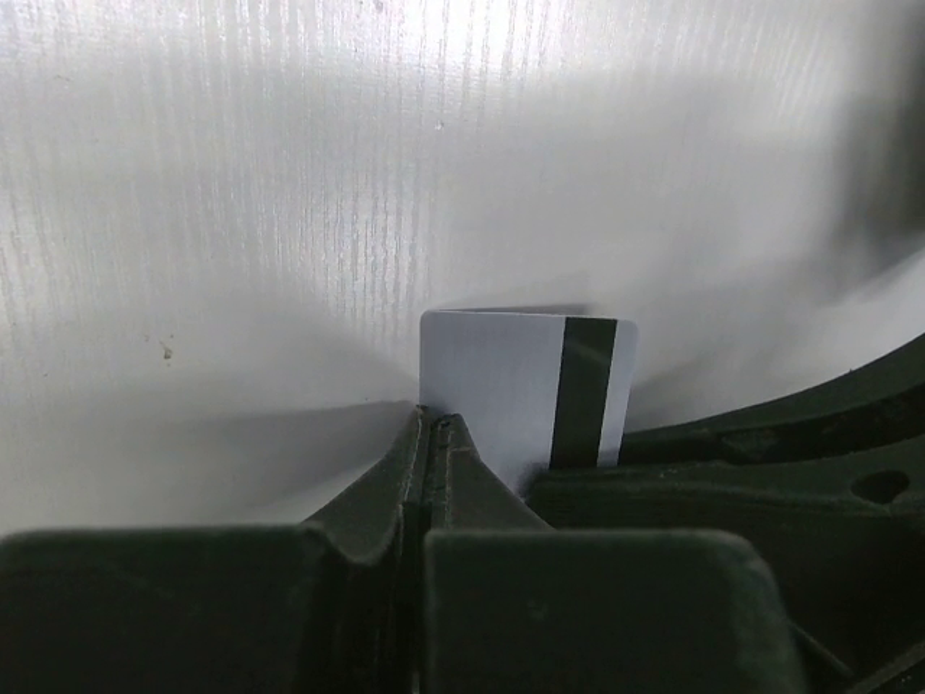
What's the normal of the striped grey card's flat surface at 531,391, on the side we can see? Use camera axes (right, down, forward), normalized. (0.06, 0.32, -0.94)
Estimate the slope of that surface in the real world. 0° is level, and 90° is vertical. 23 degrees.
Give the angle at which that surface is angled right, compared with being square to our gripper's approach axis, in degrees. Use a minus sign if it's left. 5
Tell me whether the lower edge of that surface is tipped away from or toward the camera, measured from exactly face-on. Away from the camera.
